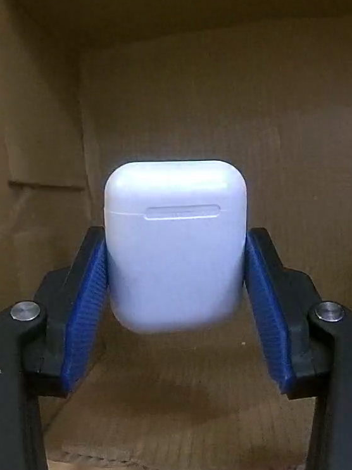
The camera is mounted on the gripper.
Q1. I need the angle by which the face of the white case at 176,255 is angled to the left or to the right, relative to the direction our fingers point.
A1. to the right by 4 deg

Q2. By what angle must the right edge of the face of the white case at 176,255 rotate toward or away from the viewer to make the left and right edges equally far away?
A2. turn it toward the viewer by 4 deg

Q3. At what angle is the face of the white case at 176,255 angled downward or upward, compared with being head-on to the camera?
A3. downward by 18 deg

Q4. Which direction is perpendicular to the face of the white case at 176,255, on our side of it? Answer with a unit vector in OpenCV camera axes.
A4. [0.07, 0.25, -0.96]

